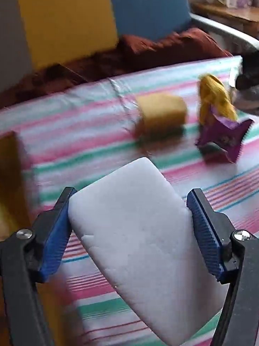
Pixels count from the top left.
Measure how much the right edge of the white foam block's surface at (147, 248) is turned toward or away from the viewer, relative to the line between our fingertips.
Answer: 3° away from the viewer
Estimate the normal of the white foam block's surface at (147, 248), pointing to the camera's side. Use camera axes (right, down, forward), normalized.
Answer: [0.06, -0.42, -0.91]
